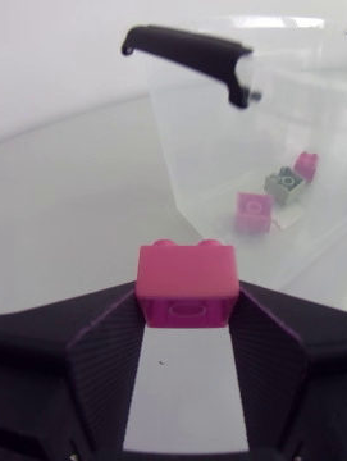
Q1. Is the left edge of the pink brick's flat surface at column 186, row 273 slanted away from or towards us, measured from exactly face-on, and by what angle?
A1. 2° away

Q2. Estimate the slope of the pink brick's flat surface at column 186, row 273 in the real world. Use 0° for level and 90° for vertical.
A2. 9°

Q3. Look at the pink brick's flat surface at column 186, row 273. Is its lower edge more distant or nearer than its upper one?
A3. Nearer

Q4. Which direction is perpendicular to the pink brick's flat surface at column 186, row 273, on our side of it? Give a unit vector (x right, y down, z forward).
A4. [-0.07, -0.54, -0.84]

